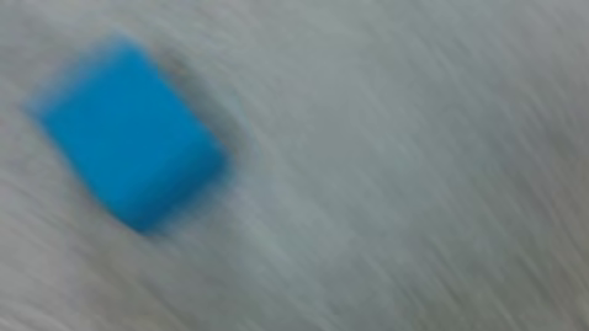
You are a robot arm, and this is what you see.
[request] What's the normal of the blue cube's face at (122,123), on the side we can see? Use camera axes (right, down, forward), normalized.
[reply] x=-0.05, y=-0.15, z=-0.99
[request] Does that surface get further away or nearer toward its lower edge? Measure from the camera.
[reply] Nearer.
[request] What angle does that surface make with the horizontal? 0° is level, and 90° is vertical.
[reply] 3 degrees.
